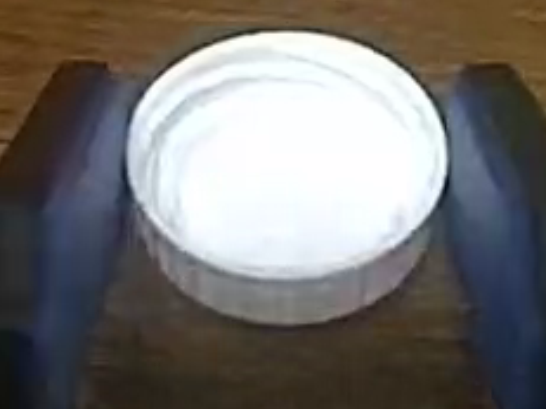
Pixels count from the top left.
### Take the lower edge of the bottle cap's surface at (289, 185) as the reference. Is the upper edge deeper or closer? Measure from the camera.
deeper

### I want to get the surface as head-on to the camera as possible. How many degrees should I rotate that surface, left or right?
turn it right by 3°

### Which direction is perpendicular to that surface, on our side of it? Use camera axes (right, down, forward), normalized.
[-0.05, -0.53, -0.85]

